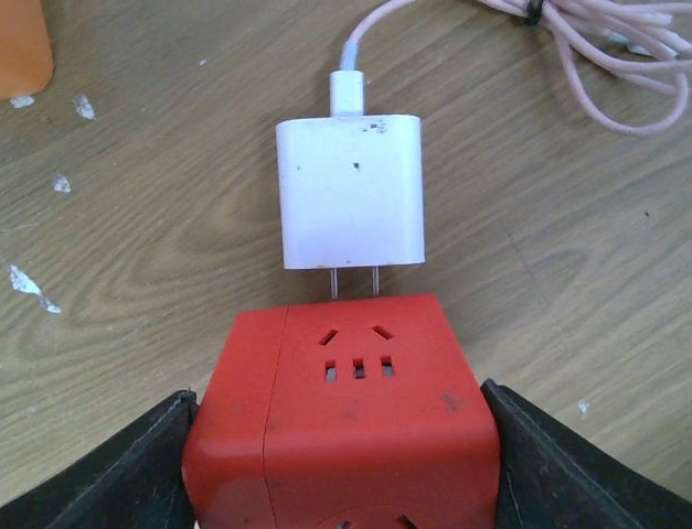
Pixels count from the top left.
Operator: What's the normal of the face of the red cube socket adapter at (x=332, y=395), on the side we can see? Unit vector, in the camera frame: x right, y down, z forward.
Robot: x=-0.07, y=-0.93, z=-0.37
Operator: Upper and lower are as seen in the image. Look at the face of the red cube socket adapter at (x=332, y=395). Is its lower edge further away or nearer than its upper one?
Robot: nearer
